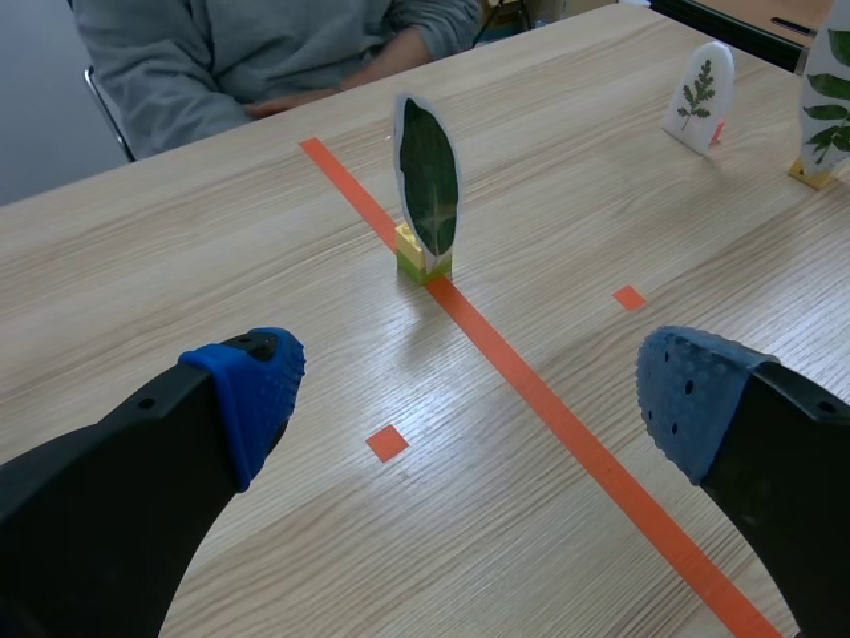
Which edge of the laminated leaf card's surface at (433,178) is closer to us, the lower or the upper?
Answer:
upper
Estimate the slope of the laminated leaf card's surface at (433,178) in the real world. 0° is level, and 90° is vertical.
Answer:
84 deg
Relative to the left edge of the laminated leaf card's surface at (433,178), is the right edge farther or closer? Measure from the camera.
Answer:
farther
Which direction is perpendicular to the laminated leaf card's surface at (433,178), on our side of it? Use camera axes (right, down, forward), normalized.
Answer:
[0.50, 0.61, -0.62]
